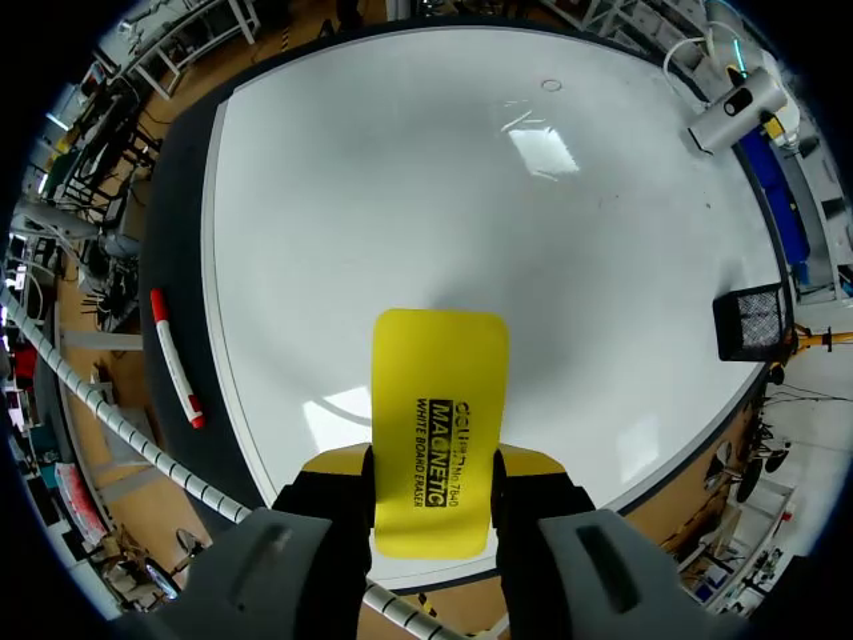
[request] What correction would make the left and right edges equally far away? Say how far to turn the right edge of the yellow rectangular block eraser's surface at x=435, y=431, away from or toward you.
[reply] turn it 2 deg toward me
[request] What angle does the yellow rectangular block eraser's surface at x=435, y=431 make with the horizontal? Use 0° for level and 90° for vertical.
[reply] 2 deg
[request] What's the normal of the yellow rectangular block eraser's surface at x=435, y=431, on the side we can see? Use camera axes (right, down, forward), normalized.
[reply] x=0.00, y=-0.12, z=-0.99
